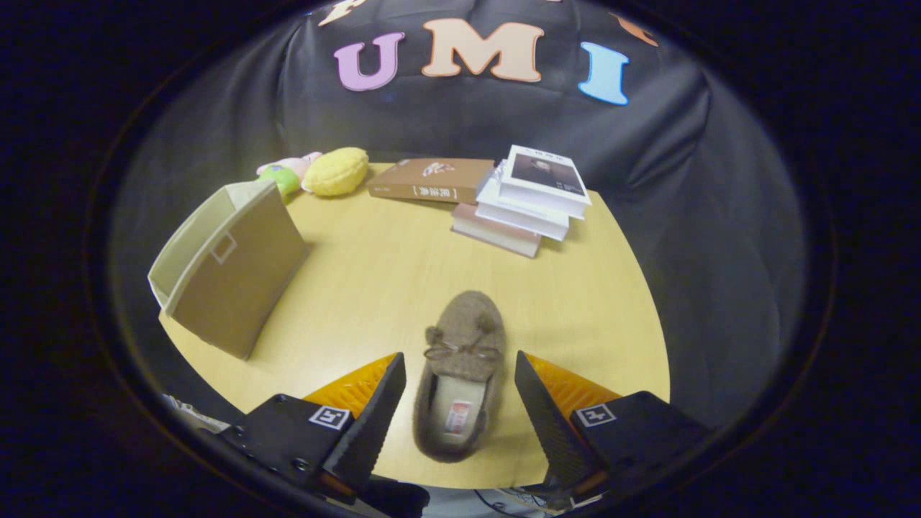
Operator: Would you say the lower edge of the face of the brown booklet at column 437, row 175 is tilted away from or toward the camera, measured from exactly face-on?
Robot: toward the camera
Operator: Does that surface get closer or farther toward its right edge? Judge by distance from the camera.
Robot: closer
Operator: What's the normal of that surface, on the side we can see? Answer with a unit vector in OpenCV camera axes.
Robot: x=-0.09, y=-0.67, z=-0.73
